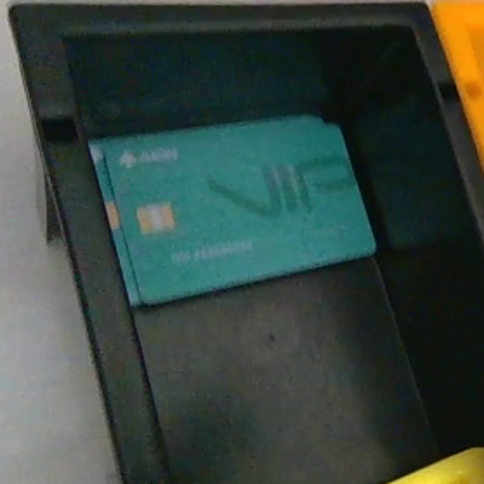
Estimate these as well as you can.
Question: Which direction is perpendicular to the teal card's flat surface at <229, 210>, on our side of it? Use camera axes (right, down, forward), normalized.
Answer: x=0.17, y=-0.21, z=-0.96

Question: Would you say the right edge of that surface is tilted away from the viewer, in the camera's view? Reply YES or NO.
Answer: YES

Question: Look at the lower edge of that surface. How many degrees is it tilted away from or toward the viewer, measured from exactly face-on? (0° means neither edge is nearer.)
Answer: 14° toward

